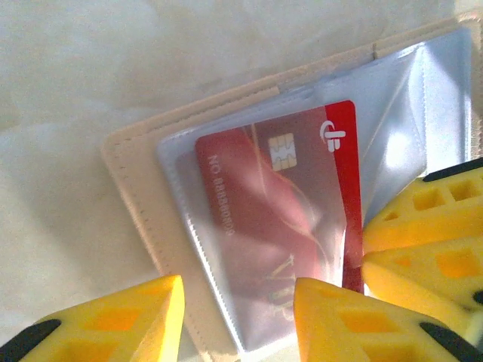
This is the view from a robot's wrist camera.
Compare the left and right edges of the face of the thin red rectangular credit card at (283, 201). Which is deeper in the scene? Right
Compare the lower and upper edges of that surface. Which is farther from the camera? Lower
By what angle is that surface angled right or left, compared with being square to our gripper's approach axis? Right by 15 degrees
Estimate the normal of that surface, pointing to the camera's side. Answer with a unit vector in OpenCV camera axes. x=0.26, y=0.29, z=-0.92
